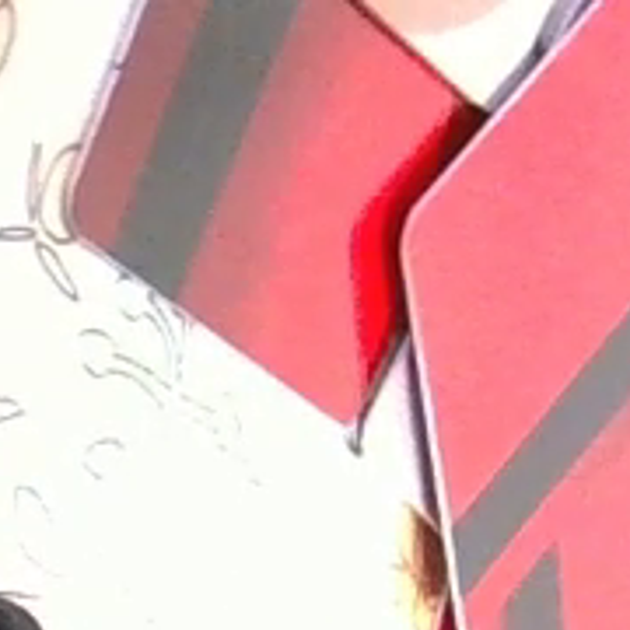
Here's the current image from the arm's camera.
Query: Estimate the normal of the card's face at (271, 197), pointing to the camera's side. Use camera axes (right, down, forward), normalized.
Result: x=0.87, y=0.16, z=-0.47
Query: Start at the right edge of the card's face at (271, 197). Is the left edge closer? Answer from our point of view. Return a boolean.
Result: True
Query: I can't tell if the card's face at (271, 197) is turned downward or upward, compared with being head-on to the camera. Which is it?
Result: Down
